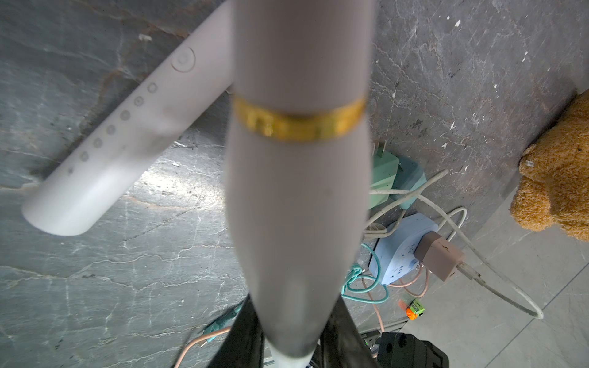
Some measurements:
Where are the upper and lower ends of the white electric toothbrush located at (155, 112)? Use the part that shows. (242, 16) and (46, 232)
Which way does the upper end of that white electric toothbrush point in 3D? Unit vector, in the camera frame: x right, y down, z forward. x=0.70, y=-0.72, z=-0.02
